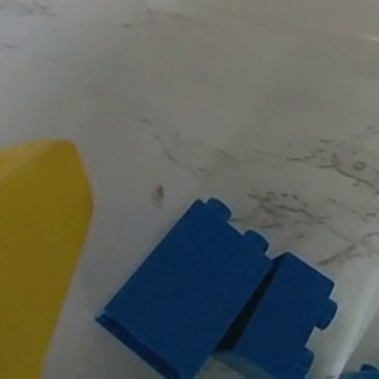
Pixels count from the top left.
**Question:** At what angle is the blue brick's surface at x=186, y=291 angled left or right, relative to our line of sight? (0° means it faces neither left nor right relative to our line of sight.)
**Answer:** 10° right.

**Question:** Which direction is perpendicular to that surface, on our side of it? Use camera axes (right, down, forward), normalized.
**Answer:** (0.18, -0.21, -0.96)

